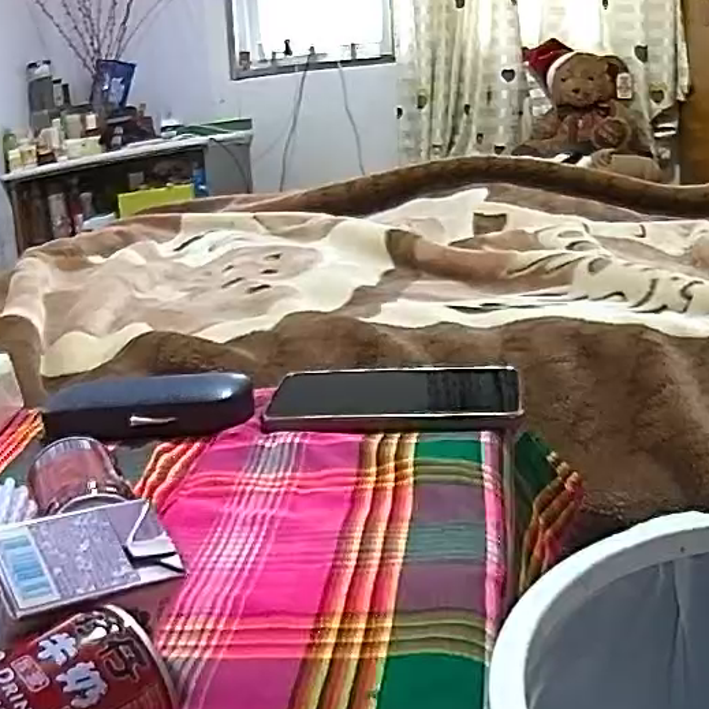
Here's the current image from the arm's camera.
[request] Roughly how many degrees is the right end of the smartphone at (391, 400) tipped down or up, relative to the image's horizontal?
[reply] Up by 1°.
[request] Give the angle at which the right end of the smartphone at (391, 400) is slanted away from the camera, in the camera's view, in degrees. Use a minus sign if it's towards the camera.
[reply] -8
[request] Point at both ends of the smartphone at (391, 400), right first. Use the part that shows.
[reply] (521, 398) and (262, 404)
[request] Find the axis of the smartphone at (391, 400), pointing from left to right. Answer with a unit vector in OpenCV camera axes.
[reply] (0.98, -0.03, -0.18)
